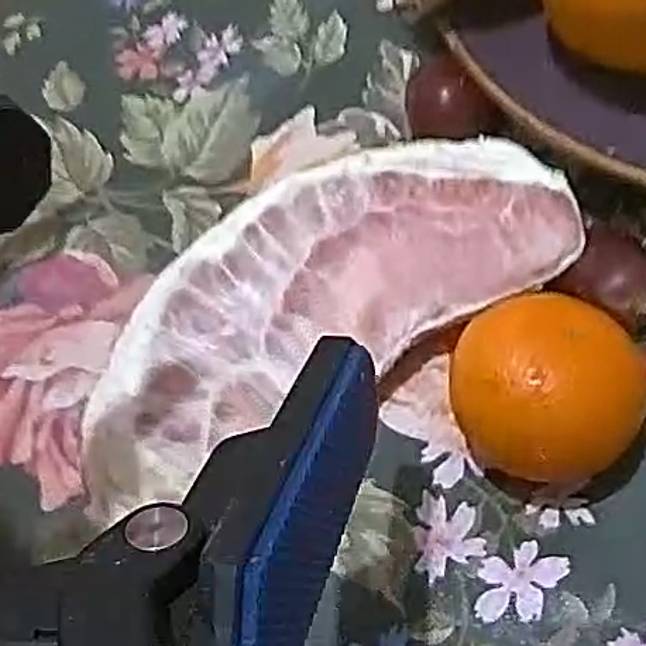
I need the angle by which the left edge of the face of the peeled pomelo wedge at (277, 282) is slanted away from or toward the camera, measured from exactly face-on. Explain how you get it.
Normal (right, down, forward): (-0.14, -0.42, -0.90)
Result: 12 deg away from the camera
